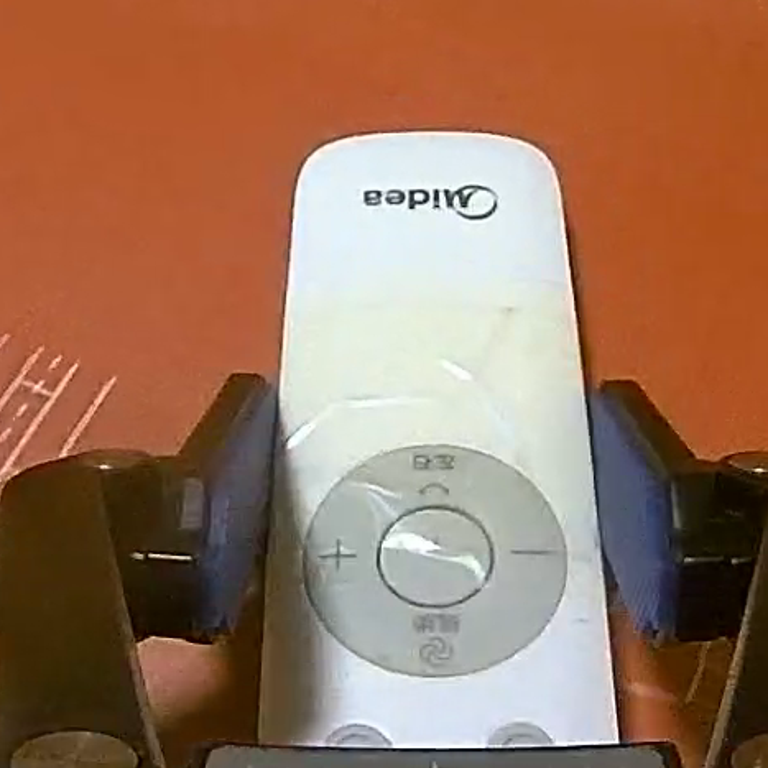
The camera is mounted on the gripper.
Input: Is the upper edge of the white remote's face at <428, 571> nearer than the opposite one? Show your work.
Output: Normal (right, down, forward): x=-0.04, y=-0.54, z=-0.84
Result: No
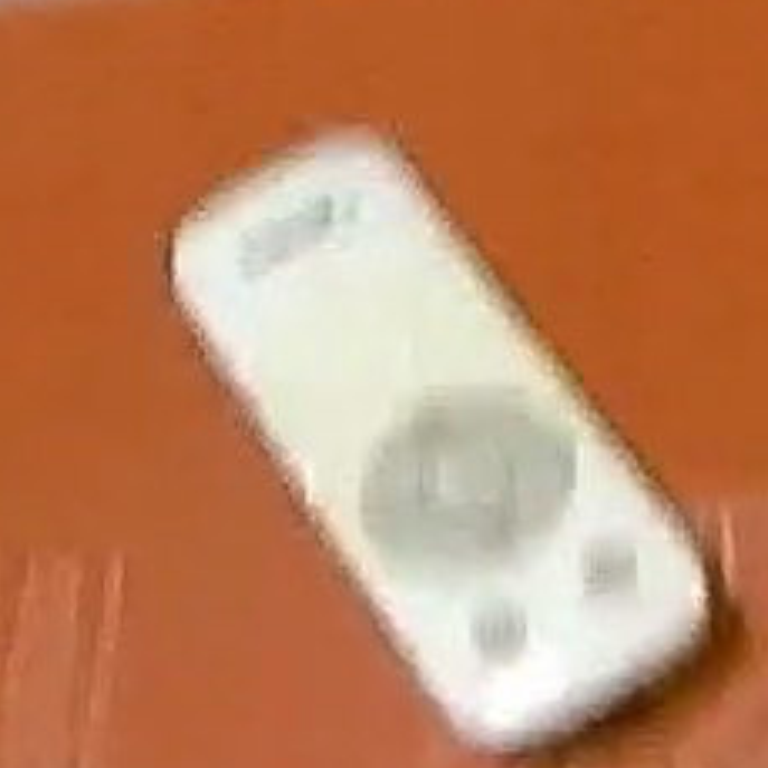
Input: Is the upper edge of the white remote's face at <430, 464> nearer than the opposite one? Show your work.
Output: Normal (right, down, forward): x=-0.31, y=-0.56, z=-0.77
Result: No
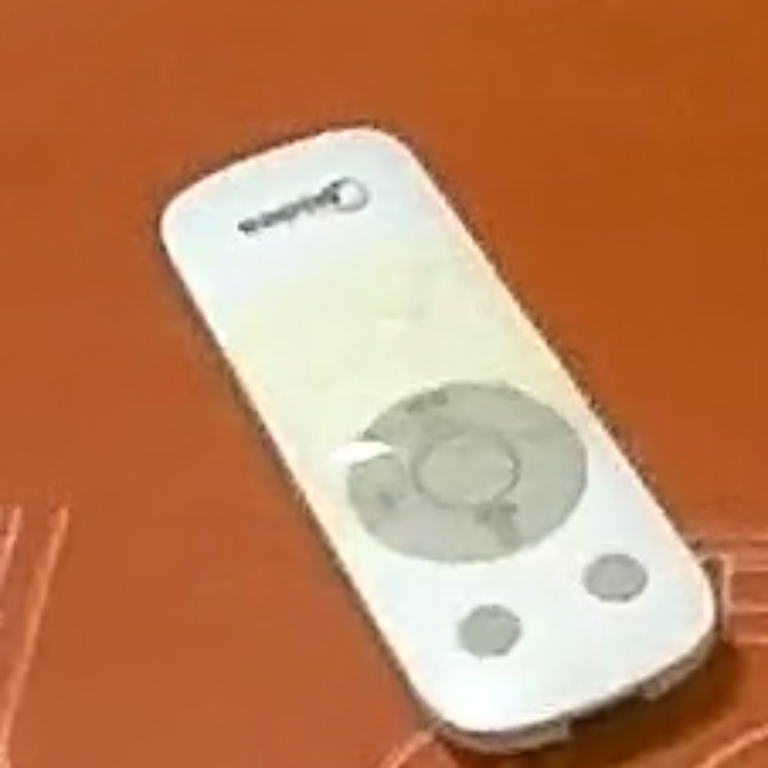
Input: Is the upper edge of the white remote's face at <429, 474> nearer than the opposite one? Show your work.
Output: Normal (right, down, forward): x=-0.13, y=-0.66, z=-0.74
Result: No
